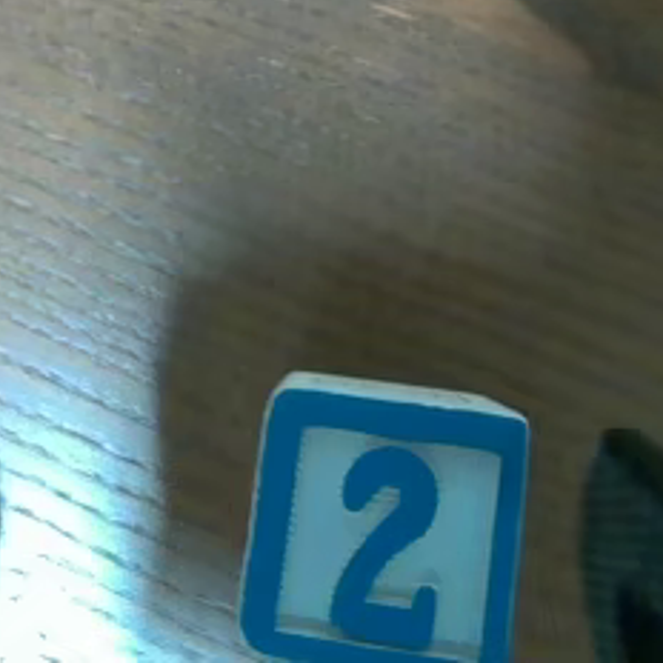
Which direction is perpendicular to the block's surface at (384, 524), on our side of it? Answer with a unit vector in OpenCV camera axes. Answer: [0.00, 0.02, -1.00]
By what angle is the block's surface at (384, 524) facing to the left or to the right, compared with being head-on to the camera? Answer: 3 degrees right.
